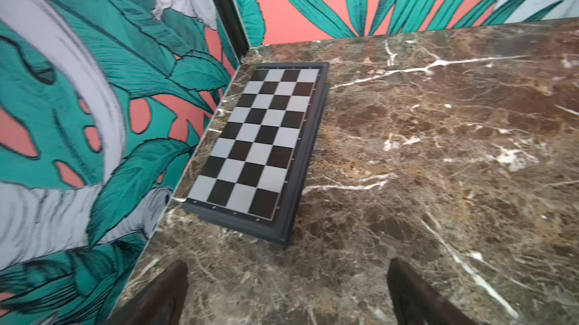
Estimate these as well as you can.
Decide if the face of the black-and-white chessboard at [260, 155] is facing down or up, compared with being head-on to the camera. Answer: Up.
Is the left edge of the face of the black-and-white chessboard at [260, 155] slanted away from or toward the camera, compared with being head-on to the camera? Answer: Away from the camera.
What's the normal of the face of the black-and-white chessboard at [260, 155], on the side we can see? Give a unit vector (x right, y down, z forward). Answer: x=-0.20, y=-0.52, z=-0.83
